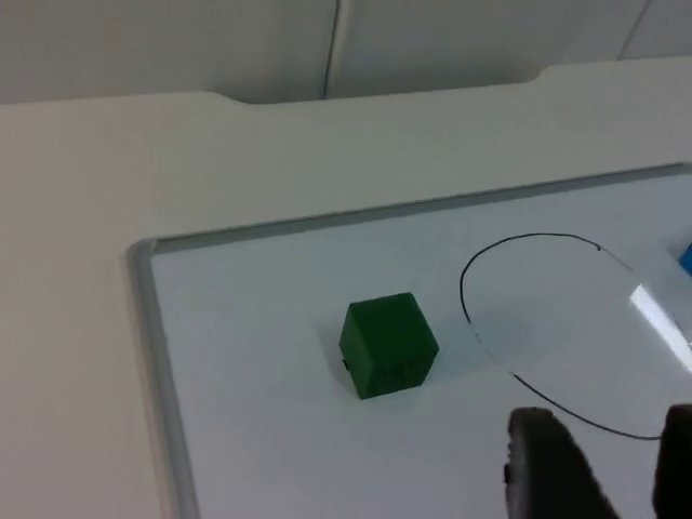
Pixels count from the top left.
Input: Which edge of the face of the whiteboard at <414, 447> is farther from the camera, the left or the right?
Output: the right edge
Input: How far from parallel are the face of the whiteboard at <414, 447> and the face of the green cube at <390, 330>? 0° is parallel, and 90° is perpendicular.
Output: 3 deg
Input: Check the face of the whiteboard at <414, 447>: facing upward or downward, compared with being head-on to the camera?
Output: upward
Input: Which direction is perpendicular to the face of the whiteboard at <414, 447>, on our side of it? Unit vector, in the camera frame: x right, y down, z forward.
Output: (0.15, -0.66, -0.74)
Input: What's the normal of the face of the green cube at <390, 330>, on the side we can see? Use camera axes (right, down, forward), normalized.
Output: (0.15, -0.63, -0.76)
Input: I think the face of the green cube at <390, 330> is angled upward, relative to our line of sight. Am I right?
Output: yes
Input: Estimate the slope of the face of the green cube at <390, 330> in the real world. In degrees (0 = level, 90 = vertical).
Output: 3 deg
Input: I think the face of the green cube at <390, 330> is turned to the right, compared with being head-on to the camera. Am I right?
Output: yes
